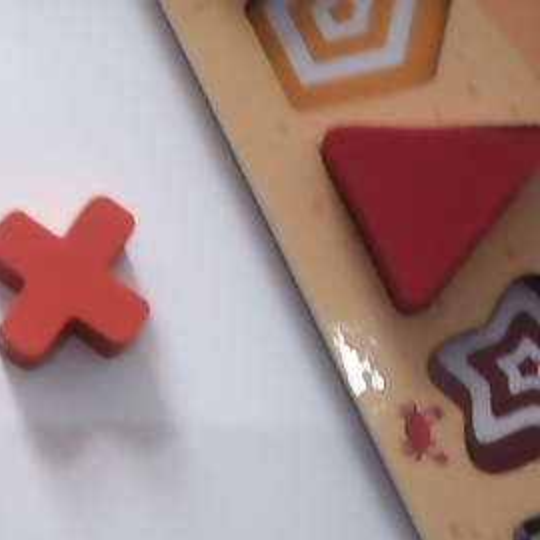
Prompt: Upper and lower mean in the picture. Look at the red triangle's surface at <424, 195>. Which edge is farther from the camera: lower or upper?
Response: upper

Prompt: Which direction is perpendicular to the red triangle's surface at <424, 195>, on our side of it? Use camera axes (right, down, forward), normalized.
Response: x=-0.02, y=-0.11, z=-0.99

